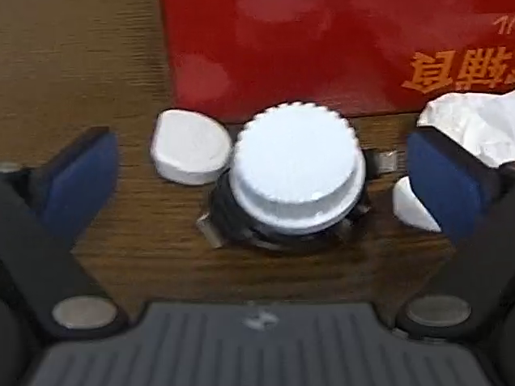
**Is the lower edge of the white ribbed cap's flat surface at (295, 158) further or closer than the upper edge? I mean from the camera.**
Closer

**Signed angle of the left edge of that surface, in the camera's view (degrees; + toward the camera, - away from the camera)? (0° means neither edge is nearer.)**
-3

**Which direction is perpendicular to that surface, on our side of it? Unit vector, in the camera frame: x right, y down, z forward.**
x=-0.09, y=-0.45, z=-0.89

